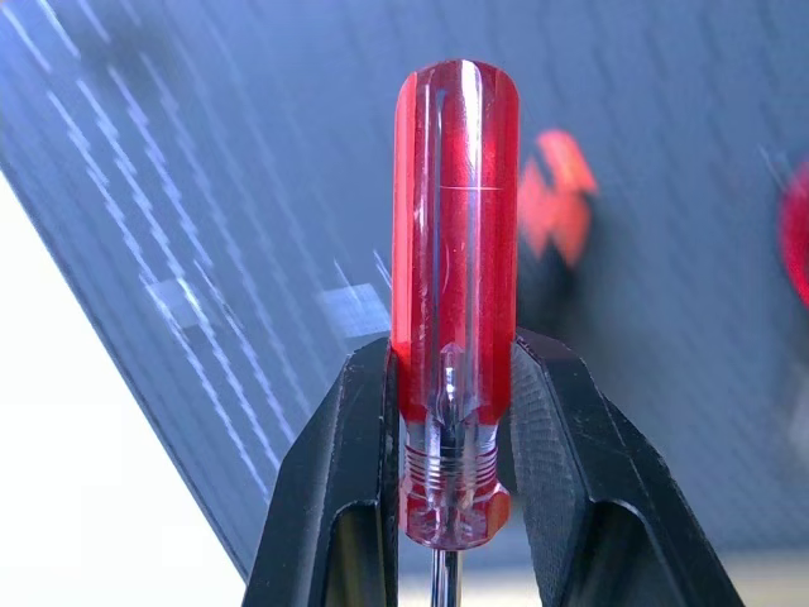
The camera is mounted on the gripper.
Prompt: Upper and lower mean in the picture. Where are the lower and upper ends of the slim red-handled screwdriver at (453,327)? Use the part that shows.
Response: (450,606) and (455,61)

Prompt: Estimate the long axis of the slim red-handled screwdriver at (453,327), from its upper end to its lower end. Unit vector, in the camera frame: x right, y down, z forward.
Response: [0.00, 1.00, 0.09]

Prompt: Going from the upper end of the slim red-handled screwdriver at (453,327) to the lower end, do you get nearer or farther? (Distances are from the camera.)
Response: Farther.

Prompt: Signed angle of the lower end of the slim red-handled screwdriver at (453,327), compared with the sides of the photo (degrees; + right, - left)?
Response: -1

